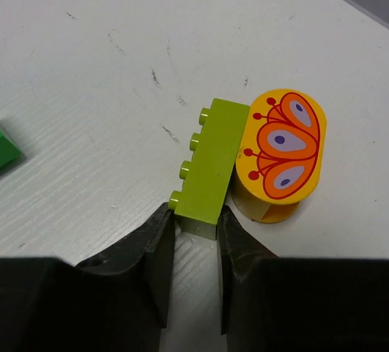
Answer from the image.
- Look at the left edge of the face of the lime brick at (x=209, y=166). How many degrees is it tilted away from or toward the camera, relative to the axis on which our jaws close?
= Away from the camera by 1°.
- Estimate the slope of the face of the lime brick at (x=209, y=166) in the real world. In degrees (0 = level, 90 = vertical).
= 8°.
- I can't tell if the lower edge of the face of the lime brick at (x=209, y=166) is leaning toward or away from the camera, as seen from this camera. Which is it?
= Toward the camera.
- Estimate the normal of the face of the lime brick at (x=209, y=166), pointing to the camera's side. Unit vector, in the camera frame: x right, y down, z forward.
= [-0.06, -0.31, -0.95]
